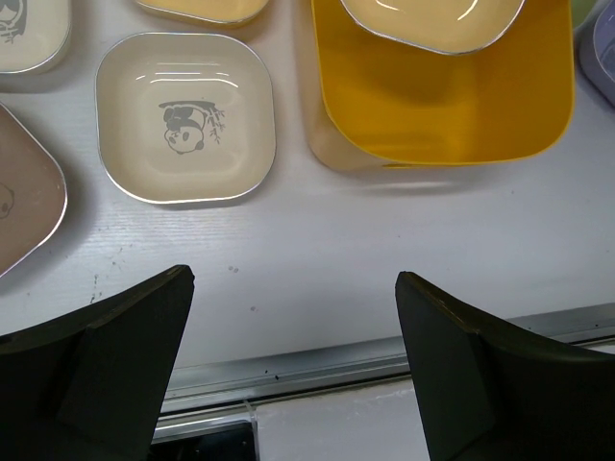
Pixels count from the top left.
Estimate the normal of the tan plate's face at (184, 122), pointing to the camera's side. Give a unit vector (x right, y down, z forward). (0.20, -0.05, -0.98)
